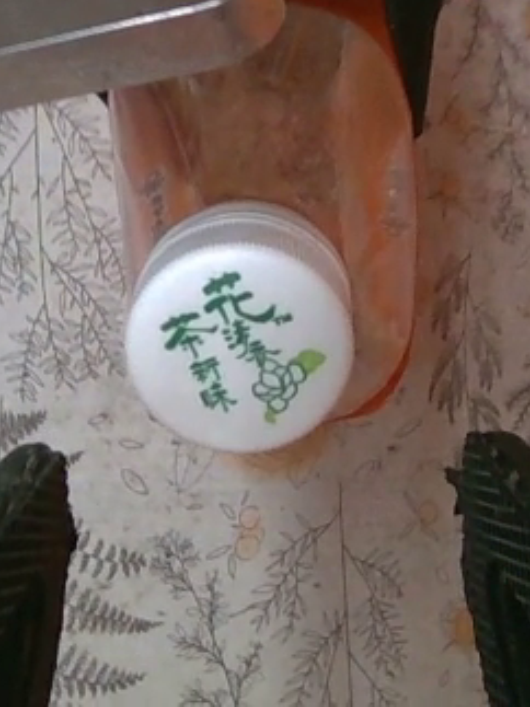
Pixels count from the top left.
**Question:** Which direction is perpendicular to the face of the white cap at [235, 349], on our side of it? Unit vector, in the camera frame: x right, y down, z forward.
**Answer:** x=-0.01, y=0.47, z=-0.88

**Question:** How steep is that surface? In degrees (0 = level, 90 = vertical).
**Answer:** 32°

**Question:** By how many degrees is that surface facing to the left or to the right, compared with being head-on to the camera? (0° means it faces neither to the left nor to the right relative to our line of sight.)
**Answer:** Left by 3°

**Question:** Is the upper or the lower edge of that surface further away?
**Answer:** Lower

